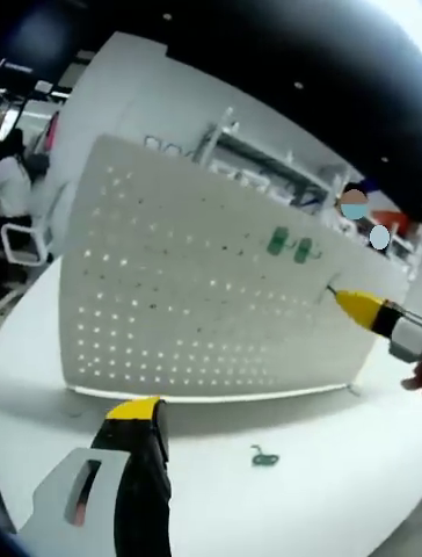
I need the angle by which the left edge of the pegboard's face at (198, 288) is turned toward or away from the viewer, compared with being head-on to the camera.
14 degrees toward

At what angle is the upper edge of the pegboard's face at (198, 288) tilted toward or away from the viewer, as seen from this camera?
23 degrees toward

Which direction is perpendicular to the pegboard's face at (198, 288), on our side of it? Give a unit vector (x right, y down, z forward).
(0.27, 0.34, -0.90)

